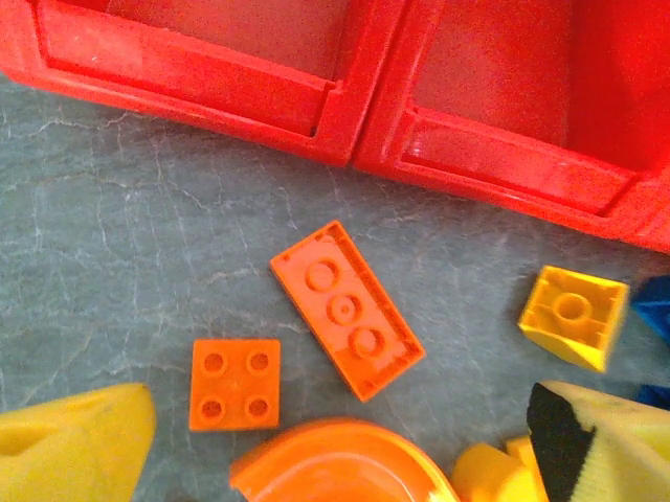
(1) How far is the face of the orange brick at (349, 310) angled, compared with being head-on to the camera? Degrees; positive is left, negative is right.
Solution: -14
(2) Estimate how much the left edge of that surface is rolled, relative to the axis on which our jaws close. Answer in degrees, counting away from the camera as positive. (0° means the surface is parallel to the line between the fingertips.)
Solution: -13
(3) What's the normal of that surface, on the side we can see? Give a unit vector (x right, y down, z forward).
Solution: x=0.21, y=-0.16, z=-0.96
